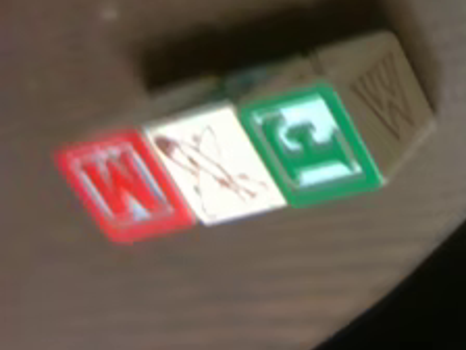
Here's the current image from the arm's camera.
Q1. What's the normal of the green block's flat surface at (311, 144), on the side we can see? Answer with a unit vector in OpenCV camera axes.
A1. (-0.58, 0.50, -0.64)

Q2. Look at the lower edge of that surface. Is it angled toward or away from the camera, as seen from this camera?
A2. Away from the camera

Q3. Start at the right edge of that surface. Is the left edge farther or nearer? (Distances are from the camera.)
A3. Farther

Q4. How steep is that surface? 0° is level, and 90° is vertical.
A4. 2 deg

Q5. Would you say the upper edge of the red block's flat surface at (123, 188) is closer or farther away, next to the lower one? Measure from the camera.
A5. Closer

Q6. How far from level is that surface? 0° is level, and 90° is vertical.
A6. 1 deg

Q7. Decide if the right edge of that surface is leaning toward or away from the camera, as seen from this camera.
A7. Toward the camera

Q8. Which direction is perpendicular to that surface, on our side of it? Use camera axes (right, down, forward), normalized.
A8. (-0.59, 0.52, -0.62)

